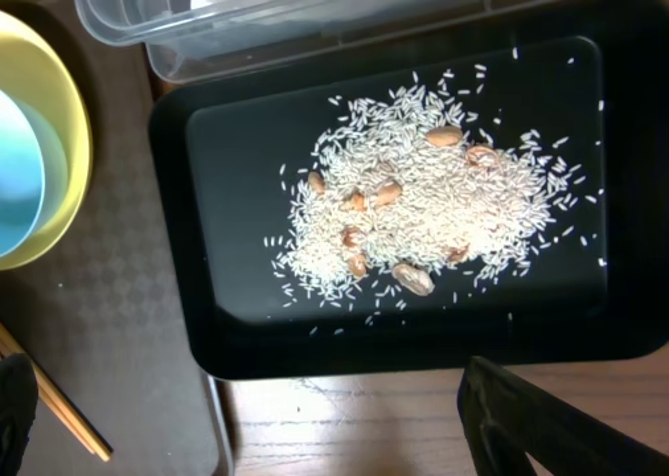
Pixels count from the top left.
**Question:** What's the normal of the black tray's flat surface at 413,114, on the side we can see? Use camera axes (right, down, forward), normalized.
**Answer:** x=0.01, y=0.20, z=-0.98

